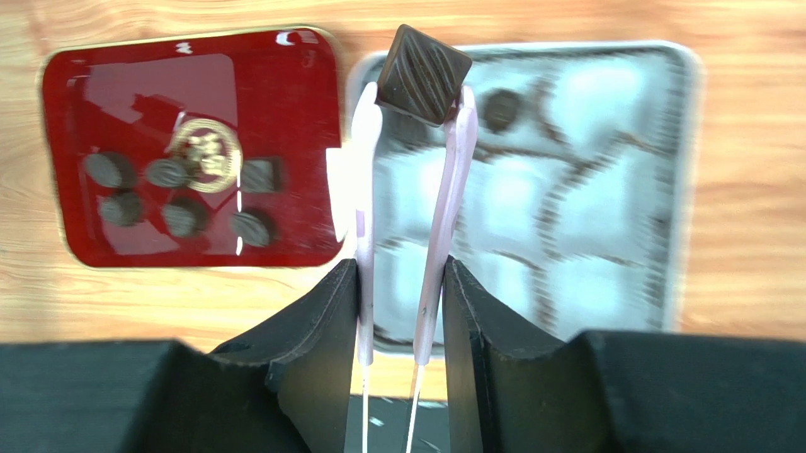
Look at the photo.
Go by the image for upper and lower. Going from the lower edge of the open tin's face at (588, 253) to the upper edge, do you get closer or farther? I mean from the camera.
closer
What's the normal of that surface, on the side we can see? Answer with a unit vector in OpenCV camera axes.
[-0.22, 0.08, -0.97]
